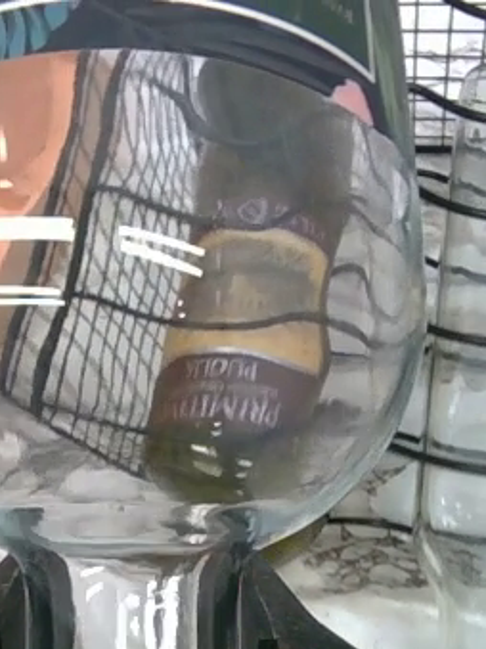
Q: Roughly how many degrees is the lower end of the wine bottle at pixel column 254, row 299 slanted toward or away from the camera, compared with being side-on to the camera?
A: 12 deg toward
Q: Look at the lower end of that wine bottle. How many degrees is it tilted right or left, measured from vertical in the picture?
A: 12 deg left
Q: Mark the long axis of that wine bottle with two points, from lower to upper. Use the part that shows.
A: column 212, row 503 and column 301, row 74
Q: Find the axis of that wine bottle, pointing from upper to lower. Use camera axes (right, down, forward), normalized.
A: x=-0.20, y=0.97, z=-0.17
